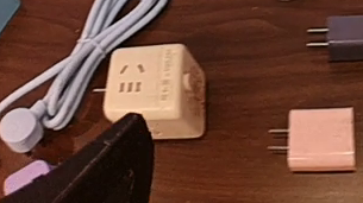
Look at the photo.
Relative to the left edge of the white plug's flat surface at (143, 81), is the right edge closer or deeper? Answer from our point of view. closer
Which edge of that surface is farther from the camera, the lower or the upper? upper
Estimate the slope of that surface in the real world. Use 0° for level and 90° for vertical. 1°
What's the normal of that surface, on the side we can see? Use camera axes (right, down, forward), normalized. (-0.36, -0.38, -0.85)
